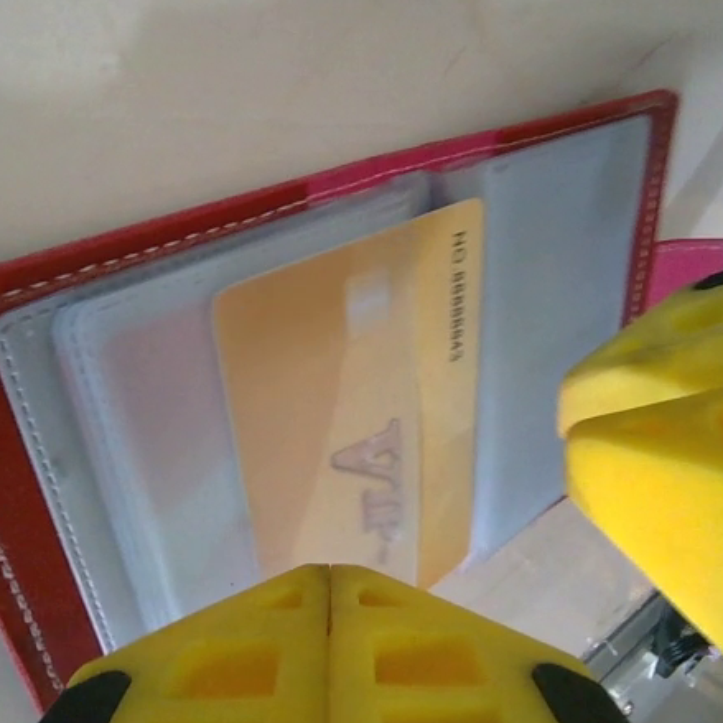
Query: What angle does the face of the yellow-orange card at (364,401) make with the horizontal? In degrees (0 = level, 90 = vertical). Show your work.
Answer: Normal (right, down, forward): (0.67, 0.32, -0.67)
Up: (0.65, 0.35, -0.67)
Result: 2°
